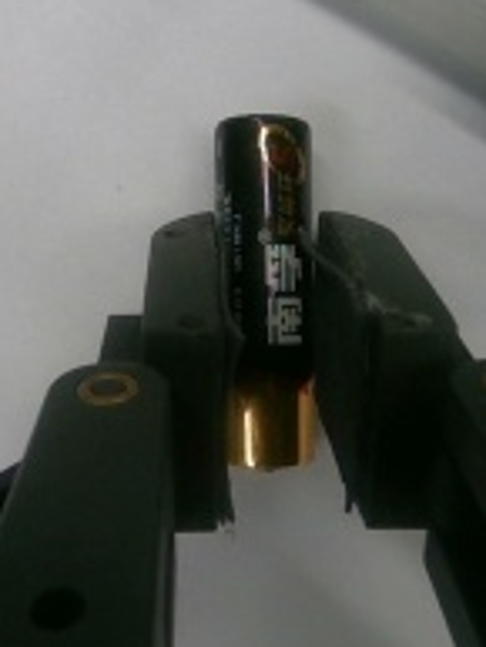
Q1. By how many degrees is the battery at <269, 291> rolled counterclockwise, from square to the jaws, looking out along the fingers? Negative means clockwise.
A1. 3

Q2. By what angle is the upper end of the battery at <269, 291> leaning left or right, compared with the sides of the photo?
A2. 2 degrees left.

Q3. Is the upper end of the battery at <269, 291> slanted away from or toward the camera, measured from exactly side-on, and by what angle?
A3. 4 degrees toward the camera.

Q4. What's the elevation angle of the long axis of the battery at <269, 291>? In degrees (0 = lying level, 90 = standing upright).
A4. 3 degrees.

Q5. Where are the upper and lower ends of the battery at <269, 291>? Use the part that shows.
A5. <263, 114> and <275, 467>

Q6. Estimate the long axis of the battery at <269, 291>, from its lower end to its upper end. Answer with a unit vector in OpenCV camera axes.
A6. (-0.04, -0.99, -0.10)

